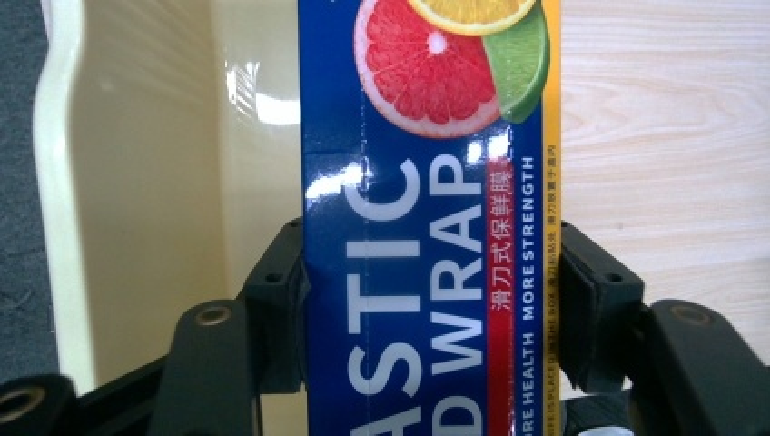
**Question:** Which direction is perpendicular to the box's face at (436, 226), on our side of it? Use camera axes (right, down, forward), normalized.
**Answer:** [0.03, 0.01, -1.00]

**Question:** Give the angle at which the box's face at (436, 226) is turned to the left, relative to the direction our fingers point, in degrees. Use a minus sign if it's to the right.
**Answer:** -2

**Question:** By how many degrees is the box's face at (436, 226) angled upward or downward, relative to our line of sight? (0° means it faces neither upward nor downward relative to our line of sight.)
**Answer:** 2° downward

